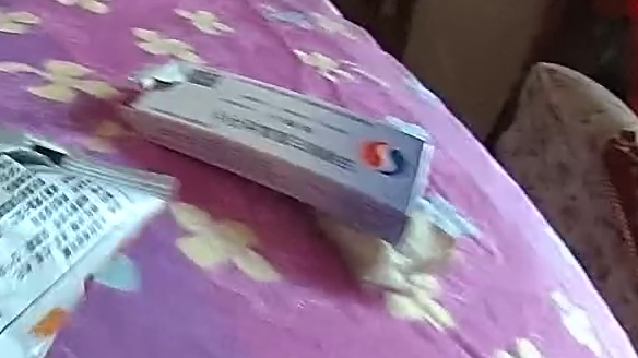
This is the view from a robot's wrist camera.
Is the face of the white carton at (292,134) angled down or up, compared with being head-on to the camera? Up.
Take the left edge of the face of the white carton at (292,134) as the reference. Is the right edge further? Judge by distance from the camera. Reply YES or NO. YES
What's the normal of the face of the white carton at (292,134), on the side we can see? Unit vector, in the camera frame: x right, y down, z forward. [0.17, -0.72, -0.68]
